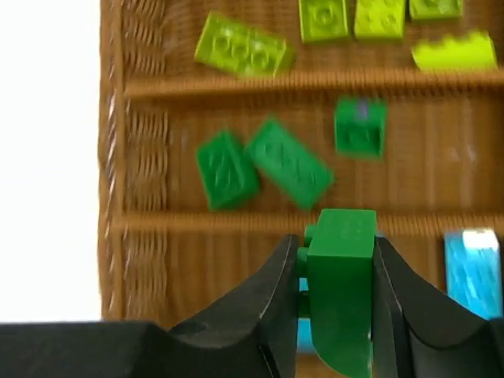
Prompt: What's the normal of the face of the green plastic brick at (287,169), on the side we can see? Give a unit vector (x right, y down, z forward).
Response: x=-0.36, y=-0.09, z=-0.93

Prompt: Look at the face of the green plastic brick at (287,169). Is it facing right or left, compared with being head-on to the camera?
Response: left

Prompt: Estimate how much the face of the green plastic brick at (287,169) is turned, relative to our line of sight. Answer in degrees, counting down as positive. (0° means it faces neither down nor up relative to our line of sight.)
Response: -8

